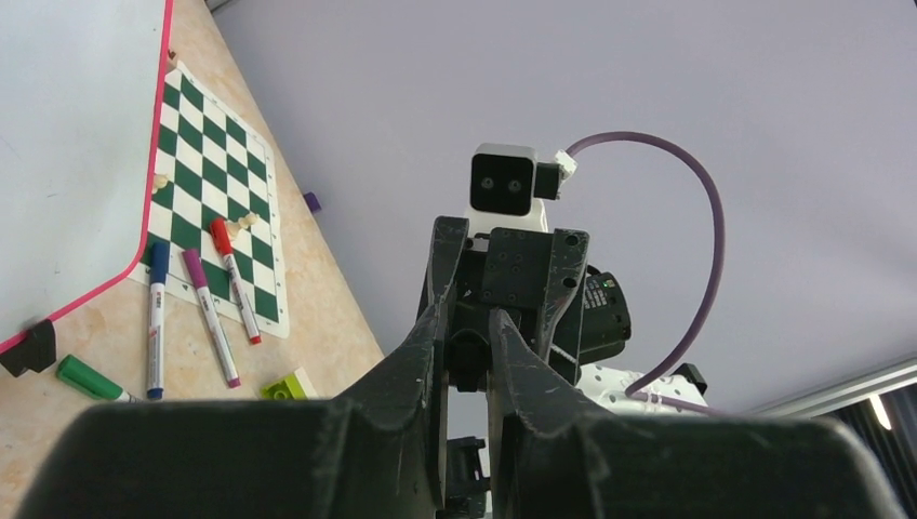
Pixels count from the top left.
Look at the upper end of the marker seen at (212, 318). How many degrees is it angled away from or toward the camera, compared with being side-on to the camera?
11 deg away from the camera.
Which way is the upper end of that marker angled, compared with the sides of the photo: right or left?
Left.
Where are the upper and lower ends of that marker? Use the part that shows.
(188, 249) and (235, 387)
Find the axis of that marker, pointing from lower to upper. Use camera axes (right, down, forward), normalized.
(-0.39, -0.91, 0.13)
